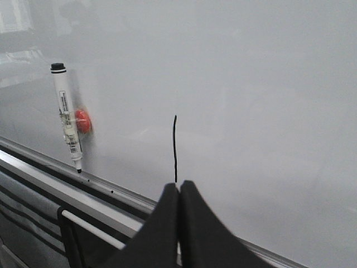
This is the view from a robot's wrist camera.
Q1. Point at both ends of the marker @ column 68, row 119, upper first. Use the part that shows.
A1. column 56, row 63 and column 79, row 172

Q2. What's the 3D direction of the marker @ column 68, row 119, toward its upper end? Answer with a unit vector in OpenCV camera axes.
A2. x=-0.02, y=-0.90, z=-0.44

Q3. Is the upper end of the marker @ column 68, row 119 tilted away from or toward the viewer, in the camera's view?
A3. toward

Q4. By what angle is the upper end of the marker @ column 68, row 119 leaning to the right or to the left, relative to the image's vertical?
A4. left by 12°

